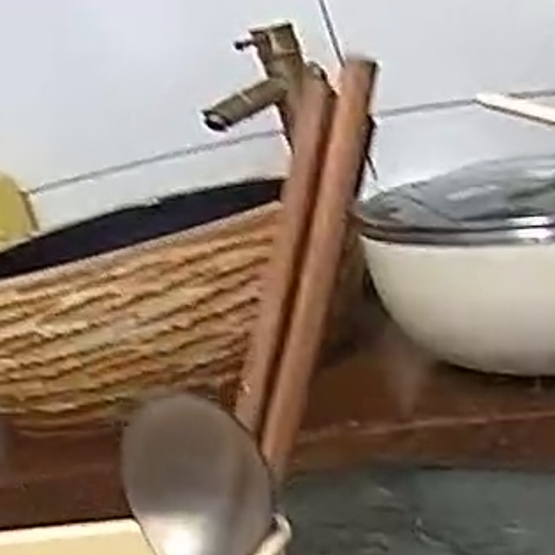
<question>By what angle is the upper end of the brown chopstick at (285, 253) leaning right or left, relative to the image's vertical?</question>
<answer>12° right.</answer>
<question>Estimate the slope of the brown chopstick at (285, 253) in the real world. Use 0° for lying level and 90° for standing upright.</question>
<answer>57°.</answer>
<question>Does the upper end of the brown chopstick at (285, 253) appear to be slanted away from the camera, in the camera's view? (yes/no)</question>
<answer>Yes.</answer>
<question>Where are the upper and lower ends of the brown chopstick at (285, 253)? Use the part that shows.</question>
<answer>(320, 75) and (244, 433)</answer>
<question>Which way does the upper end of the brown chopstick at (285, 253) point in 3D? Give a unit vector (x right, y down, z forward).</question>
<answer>[0.23, -0.96, 0.15]</answer>
